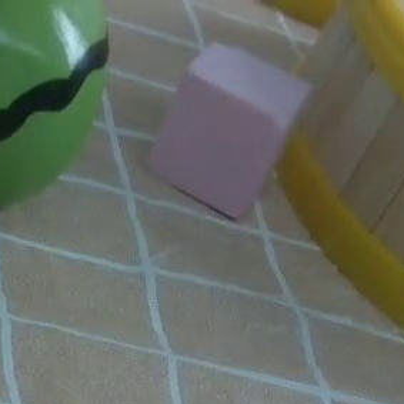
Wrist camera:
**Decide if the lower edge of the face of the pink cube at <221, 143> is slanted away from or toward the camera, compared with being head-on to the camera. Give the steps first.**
Normal (right, down, forward): x=-0.24, y=0.37, z=-0.90
Result: away

